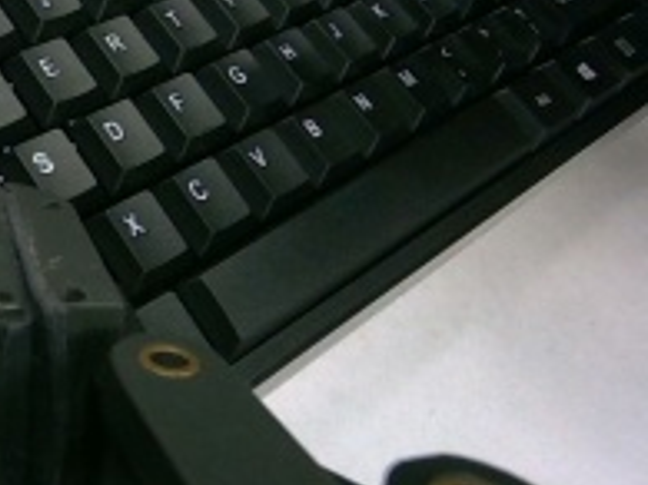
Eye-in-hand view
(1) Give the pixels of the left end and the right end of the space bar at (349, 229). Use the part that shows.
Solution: (204, 327) and (523, 113)
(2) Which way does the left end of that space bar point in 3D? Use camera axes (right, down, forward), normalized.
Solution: x=-0.55, y=0.41, z=-0.73
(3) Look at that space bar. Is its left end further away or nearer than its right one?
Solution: Nearer.
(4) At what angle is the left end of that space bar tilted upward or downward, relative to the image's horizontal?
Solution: 34 degrees downward.
